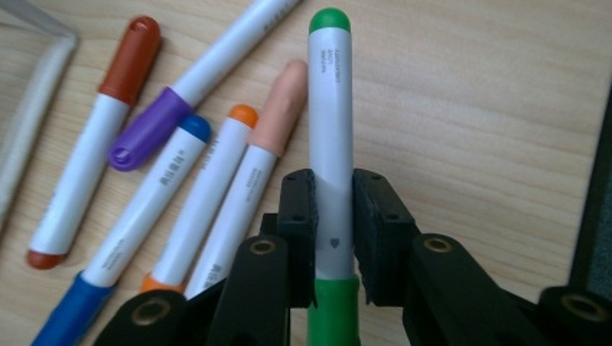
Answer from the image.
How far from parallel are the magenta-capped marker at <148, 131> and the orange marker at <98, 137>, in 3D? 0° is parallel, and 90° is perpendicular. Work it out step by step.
Ends: upper <181, 97>; lower <114, 168>
Axis, lower to upper (right, down, forward): (0.68, -0.73, 0.02)
Other ends: upper <151, 18>; lower <40, 268>
Other axis, lower to upper: (0.34, -0.93, 0.11)
Result: 24 degrees
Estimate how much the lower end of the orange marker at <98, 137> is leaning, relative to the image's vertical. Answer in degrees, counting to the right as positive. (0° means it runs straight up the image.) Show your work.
Ends: lower <40, 268>; upper <151, 18>
Result: -24
